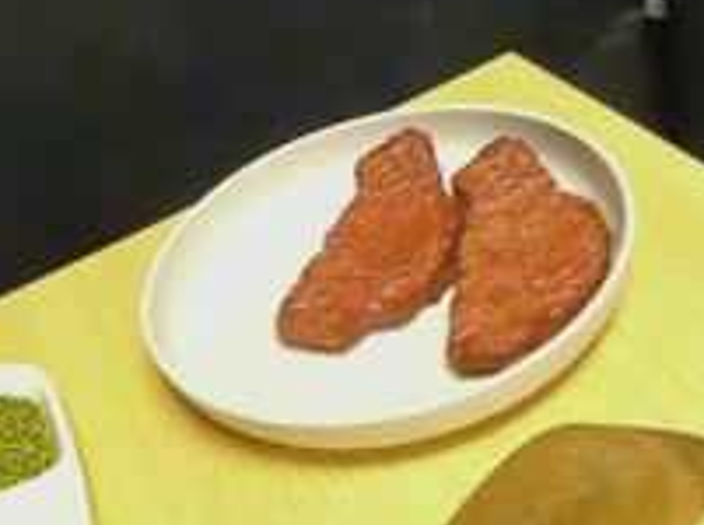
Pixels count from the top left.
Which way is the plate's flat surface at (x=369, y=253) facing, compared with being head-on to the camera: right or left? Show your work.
Normal (right, down, forward): (-0.35, -0.68, -0.64)
Result: left
